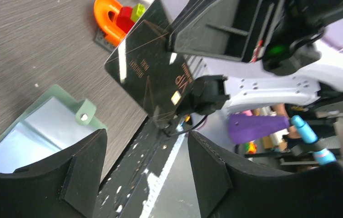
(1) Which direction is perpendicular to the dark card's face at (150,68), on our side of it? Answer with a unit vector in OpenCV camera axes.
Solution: (0.69, 0.31, -0.66)
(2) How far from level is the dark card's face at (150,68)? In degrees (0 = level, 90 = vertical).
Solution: 31°
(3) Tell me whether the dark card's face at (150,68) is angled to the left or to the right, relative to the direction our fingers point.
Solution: right
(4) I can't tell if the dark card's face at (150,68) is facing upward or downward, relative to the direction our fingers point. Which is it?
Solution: up
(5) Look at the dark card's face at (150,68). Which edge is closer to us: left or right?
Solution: left
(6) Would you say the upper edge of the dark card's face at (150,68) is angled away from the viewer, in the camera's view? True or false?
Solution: false
